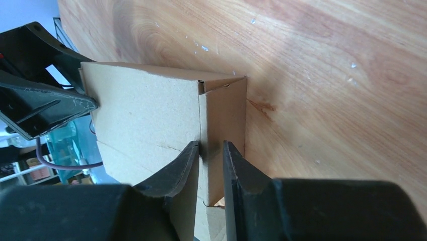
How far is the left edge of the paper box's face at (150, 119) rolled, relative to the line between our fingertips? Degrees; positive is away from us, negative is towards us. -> 38
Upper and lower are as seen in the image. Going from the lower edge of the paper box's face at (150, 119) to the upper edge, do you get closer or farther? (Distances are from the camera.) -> closer
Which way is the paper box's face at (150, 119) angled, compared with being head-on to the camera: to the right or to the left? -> left
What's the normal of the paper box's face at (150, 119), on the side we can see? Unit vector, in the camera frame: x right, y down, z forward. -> (-0.62, 0.28, -0.74)
